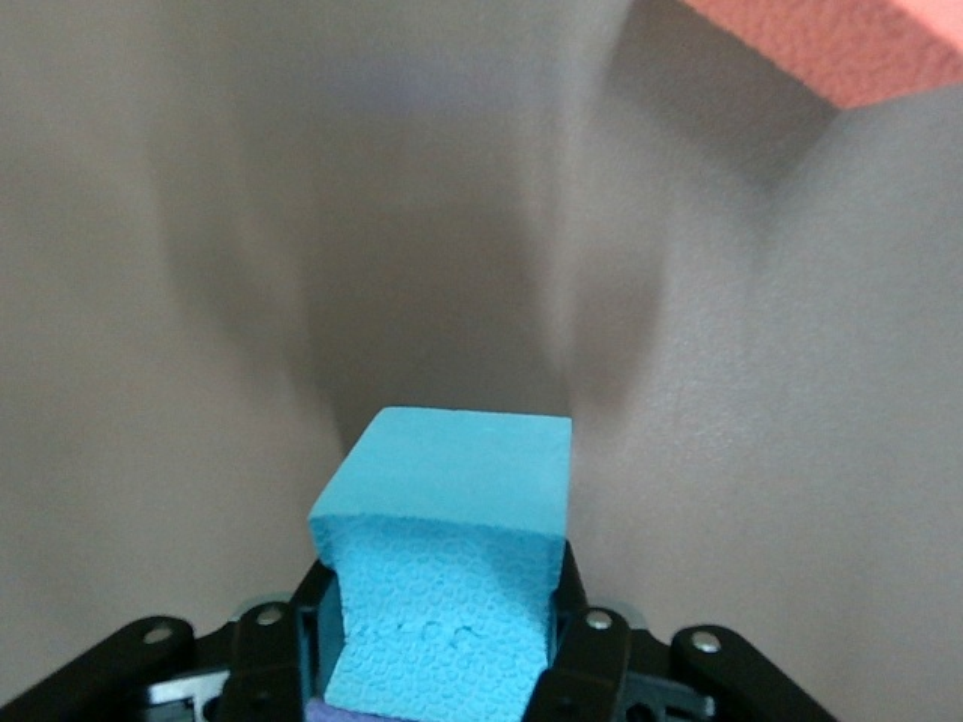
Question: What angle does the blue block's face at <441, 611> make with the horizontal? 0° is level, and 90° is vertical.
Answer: 2°

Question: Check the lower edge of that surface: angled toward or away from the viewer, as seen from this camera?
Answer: away from the viewer

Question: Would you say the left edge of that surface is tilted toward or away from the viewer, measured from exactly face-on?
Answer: away from the viewer

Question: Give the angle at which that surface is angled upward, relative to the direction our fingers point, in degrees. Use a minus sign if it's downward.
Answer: -12

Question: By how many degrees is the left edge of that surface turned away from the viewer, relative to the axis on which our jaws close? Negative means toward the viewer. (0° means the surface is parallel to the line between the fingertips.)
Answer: 7

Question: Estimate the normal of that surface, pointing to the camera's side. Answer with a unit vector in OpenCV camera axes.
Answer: (-0.13, 0.29, -0.95)

